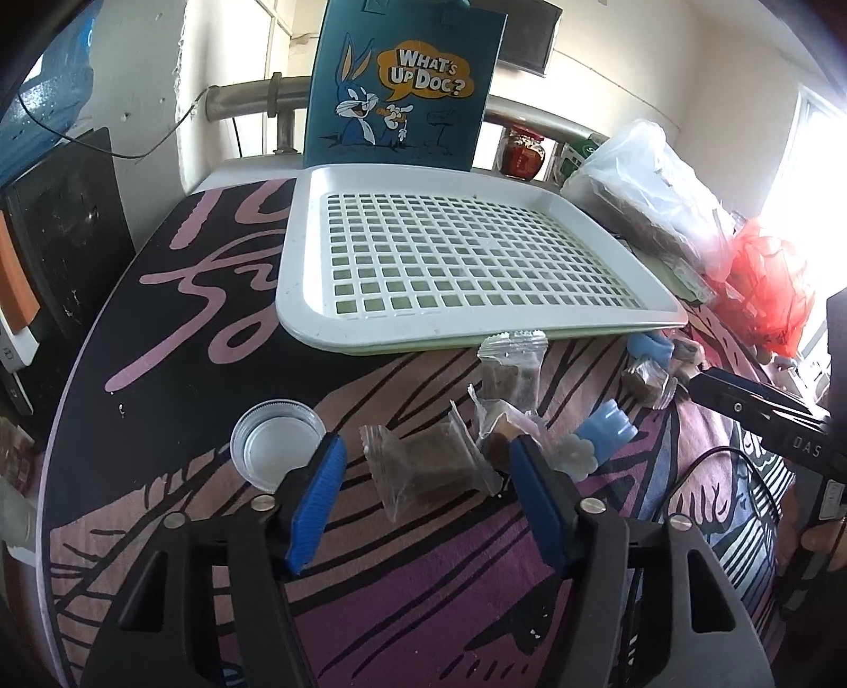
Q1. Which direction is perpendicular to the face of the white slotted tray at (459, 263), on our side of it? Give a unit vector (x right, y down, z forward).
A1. x=0.17, y=-0.69, z=-0.70

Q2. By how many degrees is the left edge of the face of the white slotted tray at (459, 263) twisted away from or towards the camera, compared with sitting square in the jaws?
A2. towards by 9°

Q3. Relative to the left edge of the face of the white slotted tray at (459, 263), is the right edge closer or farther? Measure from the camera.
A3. farther

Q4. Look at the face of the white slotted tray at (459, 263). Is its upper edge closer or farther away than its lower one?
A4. farther away

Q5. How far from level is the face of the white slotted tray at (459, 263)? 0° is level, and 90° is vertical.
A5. 1°

